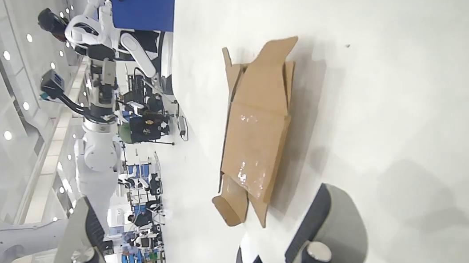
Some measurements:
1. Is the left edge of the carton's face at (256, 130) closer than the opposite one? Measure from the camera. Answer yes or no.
no
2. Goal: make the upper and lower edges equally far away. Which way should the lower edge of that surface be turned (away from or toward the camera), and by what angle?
turn it away from the camera by 2°
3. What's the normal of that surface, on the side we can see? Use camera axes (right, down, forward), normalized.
(-0.81, -0.01, -0.59)
